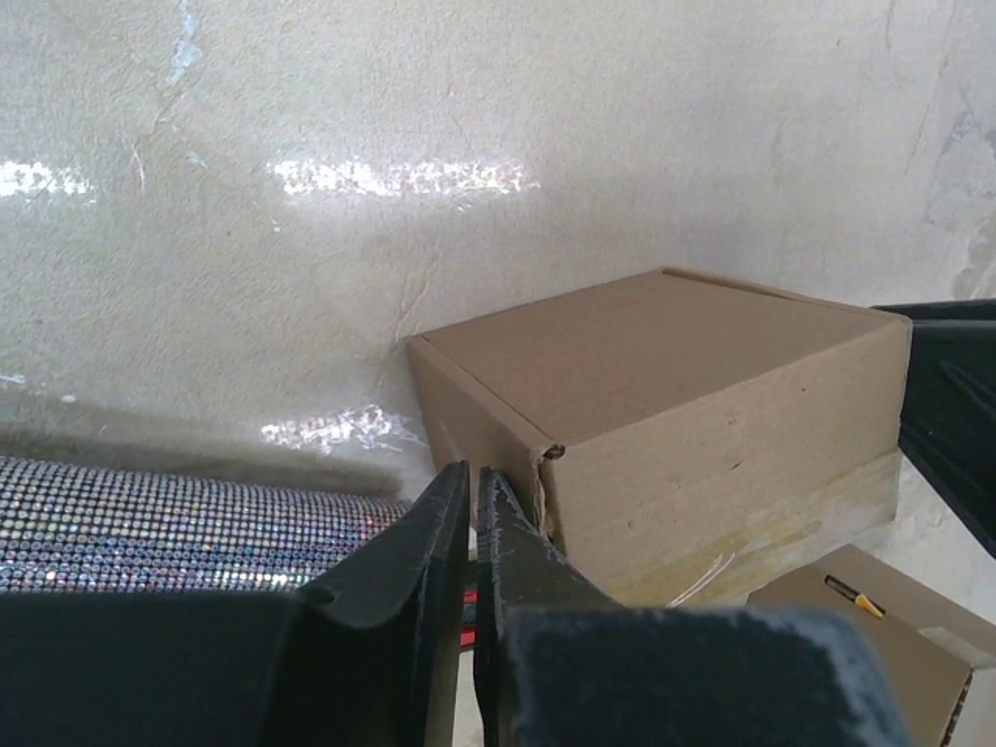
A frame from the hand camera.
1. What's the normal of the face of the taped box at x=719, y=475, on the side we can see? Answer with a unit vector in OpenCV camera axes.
x=0.39, y=0.24, z=-0.89
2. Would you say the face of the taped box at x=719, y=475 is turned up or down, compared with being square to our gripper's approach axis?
up
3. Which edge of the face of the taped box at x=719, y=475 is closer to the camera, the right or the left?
left
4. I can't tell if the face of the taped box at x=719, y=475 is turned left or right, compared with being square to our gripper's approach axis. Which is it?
right
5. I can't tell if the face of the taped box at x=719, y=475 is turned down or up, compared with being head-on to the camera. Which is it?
down
